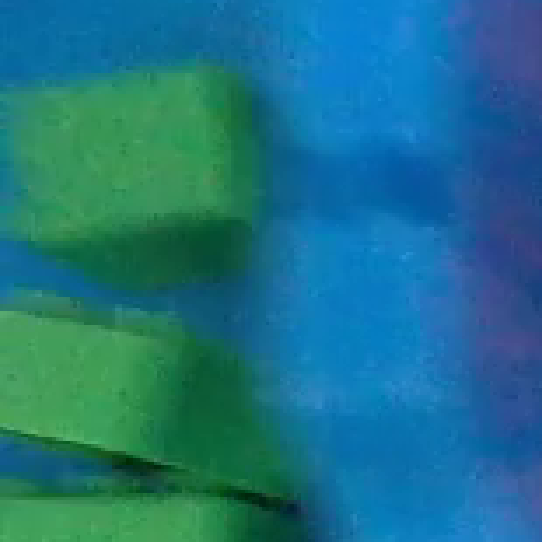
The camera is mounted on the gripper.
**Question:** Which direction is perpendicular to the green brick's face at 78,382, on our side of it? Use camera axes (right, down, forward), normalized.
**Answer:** x=-0.38, y=-0.31, z=-0.87

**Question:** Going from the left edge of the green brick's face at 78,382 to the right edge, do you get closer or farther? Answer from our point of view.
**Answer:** Closer

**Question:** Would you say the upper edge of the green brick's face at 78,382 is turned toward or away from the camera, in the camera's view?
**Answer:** Away from the camera

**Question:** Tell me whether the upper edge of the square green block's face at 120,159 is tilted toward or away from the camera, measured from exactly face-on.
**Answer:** Away from the camera

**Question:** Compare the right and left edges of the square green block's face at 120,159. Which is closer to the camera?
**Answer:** The right edge

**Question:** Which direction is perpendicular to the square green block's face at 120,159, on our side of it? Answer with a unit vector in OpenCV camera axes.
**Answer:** x=-0.41, y=-0.25, z=-0.88

